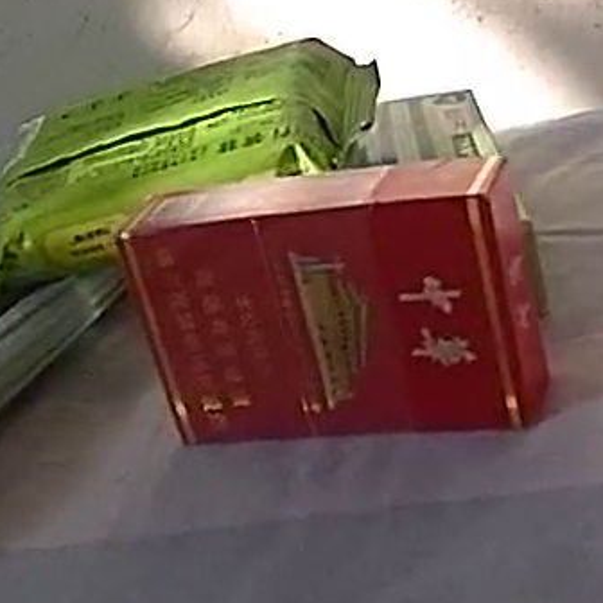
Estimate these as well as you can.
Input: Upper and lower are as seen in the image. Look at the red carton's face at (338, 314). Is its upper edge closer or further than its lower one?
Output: Closer
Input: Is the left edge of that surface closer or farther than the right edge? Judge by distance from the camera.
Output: Farther
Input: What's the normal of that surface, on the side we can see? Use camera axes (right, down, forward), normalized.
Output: (-0.32, 0.44, -0.84)
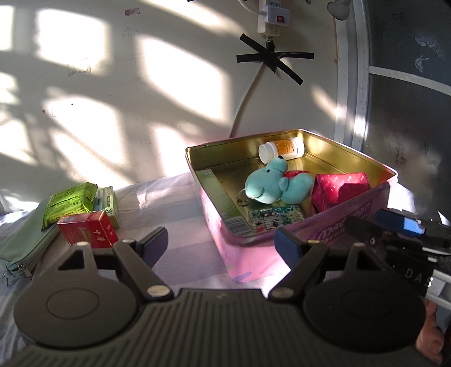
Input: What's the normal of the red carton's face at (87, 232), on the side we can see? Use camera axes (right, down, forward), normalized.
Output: (0.16, 0.46, -0.87)
